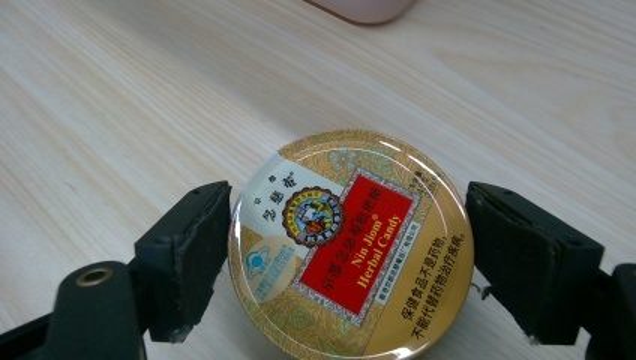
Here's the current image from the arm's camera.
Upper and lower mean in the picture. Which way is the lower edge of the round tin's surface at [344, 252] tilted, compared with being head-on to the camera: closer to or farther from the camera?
Closer.
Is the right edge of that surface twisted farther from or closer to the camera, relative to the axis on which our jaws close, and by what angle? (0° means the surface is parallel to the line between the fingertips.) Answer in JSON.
{"direction": "closer", "degrees": 4}
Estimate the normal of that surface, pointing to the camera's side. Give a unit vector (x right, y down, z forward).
x=-0.06, y=-0.39, z=-0.92
